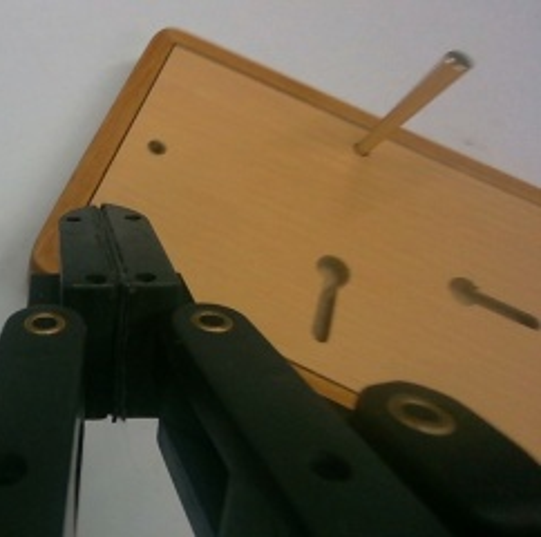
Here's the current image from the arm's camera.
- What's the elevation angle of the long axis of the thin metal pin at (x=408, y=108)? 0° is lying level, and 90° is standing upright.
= 88°
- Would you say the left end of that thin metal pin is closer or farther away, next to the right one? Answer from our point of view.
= farther away
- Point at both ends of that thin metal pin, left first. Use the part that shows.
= (x=359, y=154) and (x=465, y=55)
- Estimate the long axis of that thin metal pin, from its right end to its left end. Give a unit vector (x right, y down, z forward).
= (-0.48, 0.43, 0.77)
